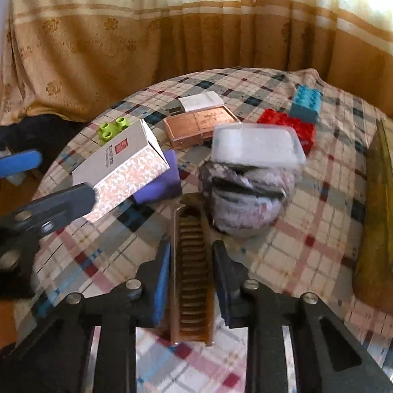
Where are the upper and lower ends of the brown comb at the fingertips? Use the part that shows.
(x=188, y=194) and (x=193, y=346)
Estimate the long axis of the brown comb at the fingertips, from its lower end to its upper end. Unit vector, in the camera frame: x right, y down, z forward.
[-0.05, -0.80, 0.60]
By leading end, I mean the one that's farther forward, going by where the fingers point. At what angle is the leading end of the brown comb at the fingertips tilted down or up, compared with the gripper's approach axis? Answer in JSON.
{"direction": "up", "degrees": 38}
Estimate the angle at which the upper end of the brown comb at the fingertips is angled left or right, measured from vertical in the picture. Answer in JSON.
{"direction": "left", "degrees": 2}
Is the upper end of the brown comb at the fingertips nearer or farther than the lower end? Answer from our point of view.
farther
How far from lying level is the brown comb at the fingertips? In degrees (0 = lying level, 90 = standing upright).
2 degrees
